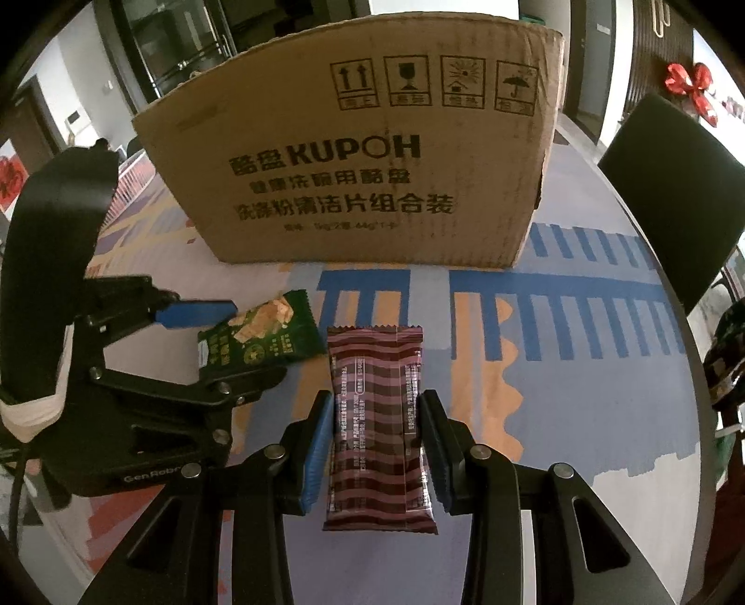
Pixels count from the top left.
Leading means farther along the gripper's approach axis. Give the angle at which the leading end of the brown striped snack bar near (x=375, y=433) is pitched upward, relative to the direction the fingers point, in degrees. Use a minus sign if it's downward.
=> 41
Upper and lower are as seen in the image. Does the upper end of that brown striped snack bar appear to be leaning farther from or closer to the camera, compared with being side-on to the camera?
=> farther
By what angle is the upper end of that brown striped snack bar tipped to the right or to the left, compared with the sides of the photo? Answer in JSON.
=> {"direction": "left", "degrees": 4}
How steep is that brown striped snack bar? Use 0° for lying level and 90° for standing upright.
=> 4 deg
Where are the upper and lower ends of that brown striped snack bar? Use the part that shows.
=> (x=369, y=326) and (x=382, y=537)
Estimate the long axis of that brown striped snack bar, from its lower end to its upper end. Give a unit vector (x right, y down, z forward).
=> [-0.05, -0.79, 0.62]
